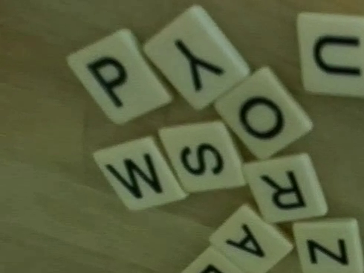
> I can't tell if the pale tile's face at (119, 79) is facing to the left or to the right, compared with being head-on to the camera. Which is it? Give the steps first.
Normal (right, down, forward): (-0.44, 0.34, -0.83)
Result: Left.
